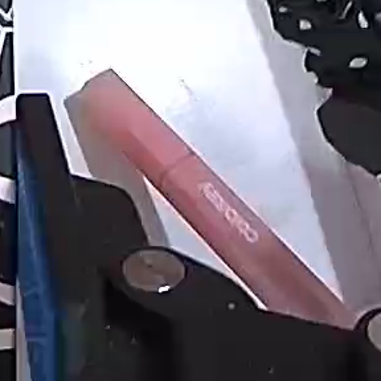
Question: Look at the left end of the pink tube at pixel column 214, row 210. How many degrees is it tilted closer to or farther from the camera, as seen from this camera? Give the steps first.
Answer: Ends: left column 85, row 83; right column 341, row 335
Axis, right to left (right, down, forward): [-0.69, -0.68, 0.25]
Result: 13 degrees farther

